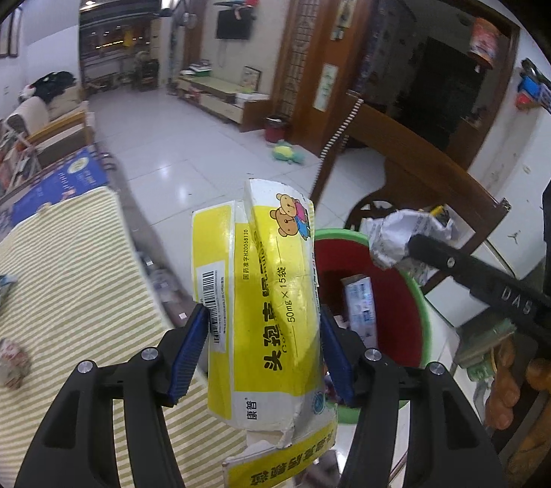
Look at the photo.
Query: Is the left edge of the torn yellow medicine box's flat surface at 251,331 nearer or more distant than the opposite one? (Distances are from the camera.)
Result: More distant.
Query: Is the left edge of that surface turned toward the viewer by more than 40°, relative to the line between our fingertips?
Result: Nope.
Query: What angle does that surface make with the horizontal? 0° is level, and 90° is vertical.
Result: 33°.
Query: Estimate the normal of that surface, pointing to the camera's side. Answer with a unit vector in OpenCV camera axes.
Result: [-0.24, -0.29, -0.93]
